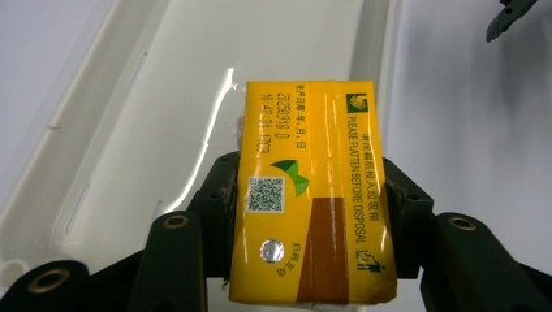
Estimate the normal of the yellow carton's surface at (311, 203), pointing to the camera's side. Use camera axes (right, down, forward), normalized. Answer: x=-0.02, y=-0.38, z=-0.93
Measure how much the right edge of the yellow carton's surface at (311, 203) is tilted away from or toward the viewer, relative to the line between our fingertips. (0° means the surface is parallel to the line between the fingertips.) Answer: Toward by 1°.
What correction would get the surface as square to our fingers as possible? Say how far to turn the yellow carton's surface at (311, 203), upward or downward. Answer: Turn it down by 41°.
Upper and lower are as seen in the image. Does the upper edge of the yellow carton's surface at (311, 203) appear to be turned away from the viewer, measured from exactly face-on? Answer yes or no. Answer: Yes.
